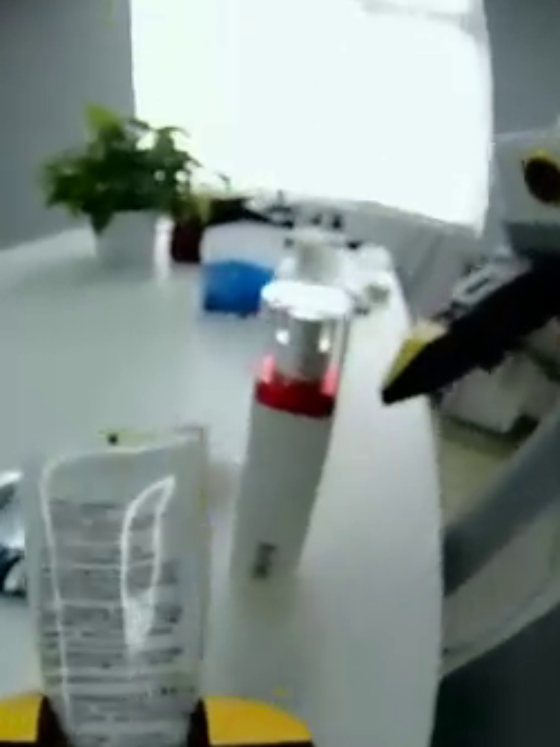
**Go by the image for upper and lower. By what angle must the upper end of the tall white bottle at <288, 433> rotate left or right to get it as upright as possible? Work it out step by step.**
Ends: upper <311, 282>; lower <254, 583>
Axis, lower to upper (right, down, forward): x=0.15, y=-0.93, z=-0.34
Up: x=0.13, y=-0.91, z=-0.40
Result: turn it 1 degree left

